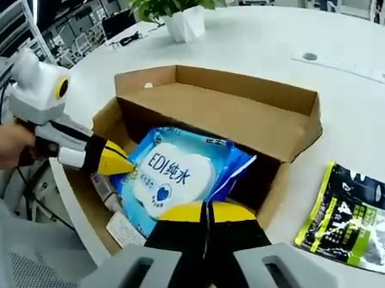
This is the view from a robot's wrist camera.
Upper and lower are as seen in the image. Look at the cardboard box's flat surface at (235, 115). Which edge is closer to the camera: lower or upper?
the lower edge
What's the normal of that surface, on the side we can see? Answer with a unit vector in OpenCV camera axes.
(0.02, -0.86, -0.51)
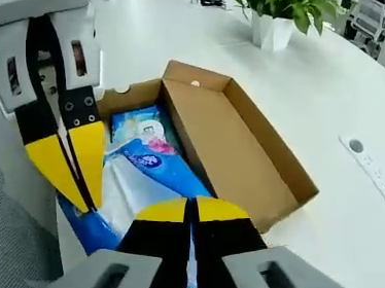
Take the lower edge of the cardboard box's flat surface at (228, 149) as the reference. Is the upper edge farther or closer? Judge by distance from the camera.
farther
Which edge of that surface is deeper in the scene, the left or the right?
the right edge
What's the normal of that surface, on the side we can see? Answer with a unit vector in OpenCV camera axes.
(0.46, -0.66, -0.60)
